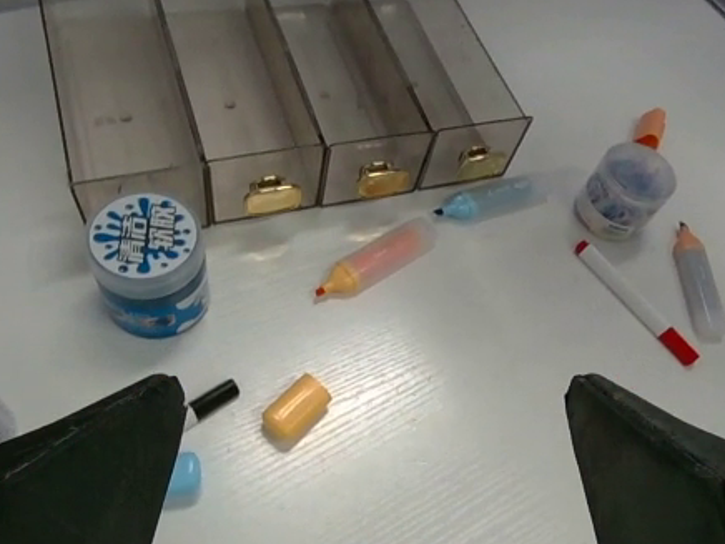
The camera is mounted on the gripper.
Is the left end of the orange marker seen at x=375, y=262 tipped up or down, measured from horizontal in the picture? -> down
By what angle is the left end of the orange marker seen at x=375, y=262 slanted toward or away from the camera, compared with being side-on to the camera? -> toward by 28 deg
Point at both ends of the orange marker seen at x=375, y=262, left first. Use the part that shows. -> x=315, y=298 and x=435, y=226
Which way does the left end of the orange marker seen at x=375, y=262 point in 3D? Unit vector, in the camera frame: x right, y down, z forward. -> [-0.77, 0.47, -0.44]
